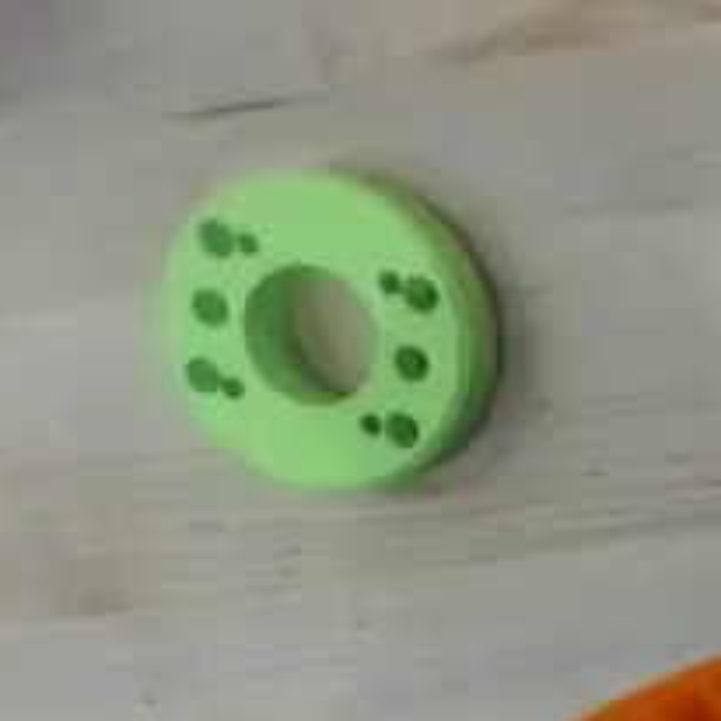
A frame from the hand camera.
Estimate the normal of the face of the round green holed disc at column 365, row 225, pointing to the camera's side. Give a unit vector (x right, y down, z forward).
[-0.50, 0.08, -0.86]
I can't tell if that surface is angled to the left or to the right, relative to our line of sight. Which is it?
Left
